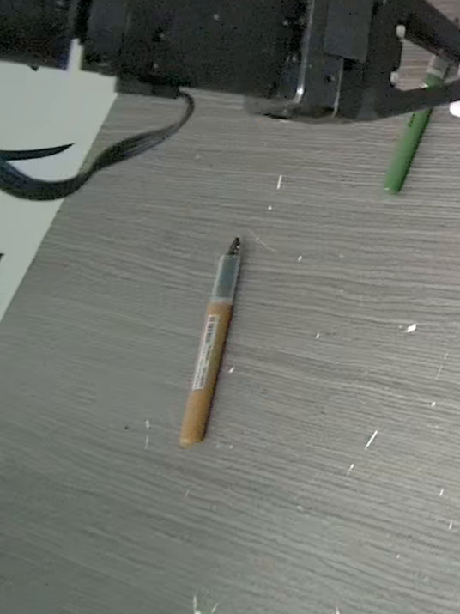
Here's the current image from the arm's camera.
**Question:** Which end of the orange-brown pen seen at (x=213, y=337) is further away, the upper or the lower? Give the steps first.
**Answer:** Ends: lower (x=189, y=446); upper (x=235, y=237)
Axis, upper to lower (right, down, forward): (-0.10, 0.97, -0.24)
Result: Upper

